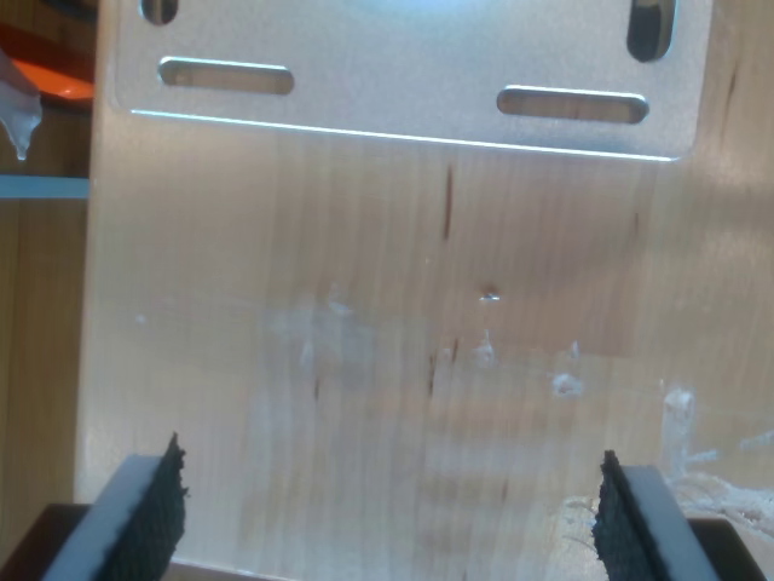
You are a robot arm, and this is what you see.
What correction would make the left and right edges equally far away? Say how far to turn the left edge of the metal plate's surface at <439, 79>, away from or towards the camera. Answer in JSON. {"turn": "towards", "degrees": 4}
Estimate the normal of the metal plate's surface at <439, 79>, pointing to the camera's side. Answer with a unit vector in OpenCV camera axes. x=-0.14, y=0.21, z=-0.97
